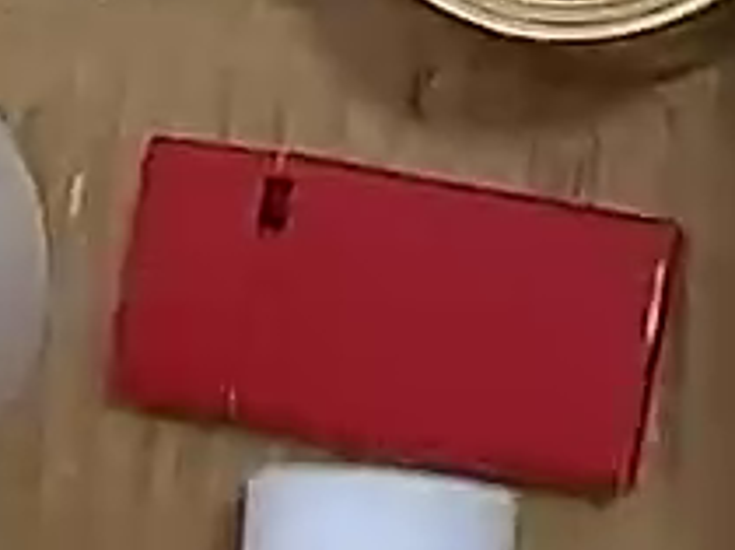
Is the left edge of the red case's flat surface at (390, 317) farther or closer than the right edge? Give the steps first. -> Normal (right, down, forward): x=-0.19, y=-0.03, z=-0.98
Result: farther
